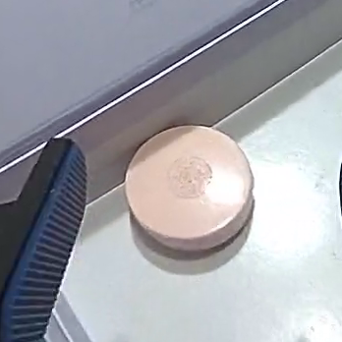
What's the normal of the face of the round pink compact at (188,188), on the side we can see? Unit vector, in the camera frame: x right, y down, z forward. (-0.12, -0.40, -0.91)
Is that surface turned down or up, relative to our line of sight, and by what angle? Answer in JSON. {"direction": "up", "degrees": 22}
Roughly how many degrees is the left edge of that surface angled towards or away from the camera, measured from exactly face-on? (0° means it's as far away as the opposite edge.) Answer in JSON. {"direction": "away", "degrees": 6}
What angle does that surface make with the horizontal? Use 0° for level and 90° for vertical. 2 degrees.
